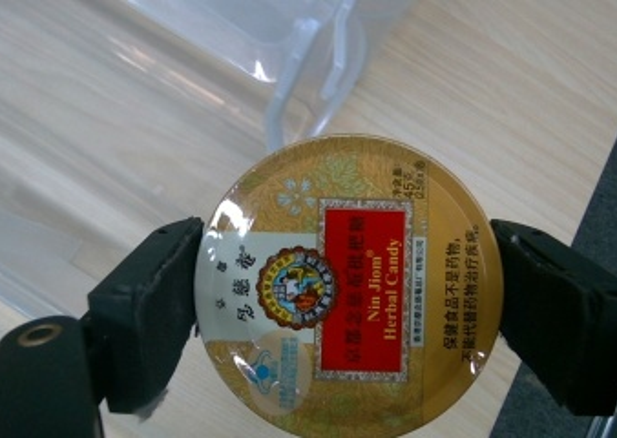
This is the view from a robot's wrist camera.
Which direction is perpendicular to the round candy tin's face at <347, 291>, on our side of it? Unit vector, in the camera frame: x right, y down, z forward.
[0.02, -0.06, -1.00]
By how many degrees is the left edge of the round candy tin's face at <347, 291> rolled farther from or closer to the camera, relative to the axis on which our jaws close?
1° closer
